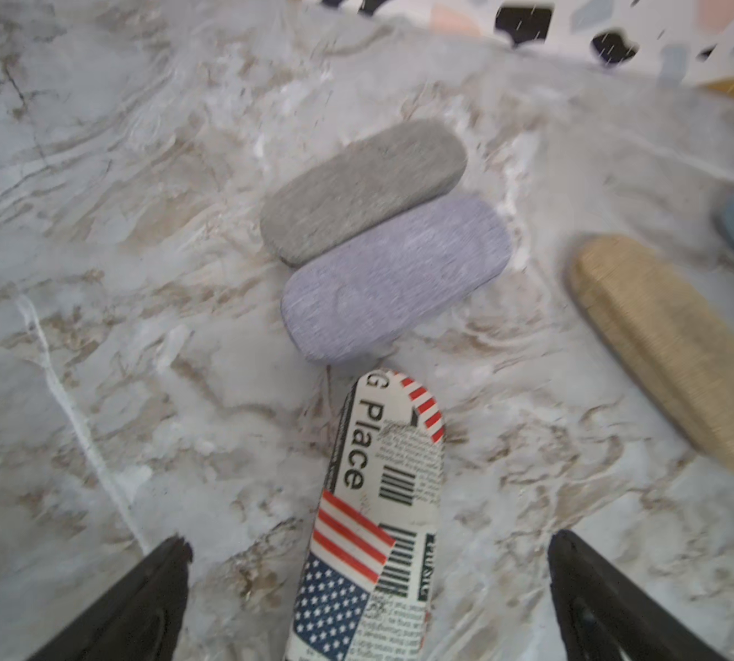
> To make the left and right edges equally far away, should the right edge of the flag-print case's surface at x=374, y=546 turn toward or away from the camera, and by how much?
turn it 18 degrees toward the camera
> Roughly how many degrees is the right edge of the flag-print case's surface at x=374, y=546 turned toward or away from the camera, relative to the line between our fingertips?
17 degrees away
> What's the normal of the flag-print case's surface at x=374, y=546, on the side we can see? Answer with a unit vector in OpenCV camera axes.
(0.30, -0.34, -0.89)
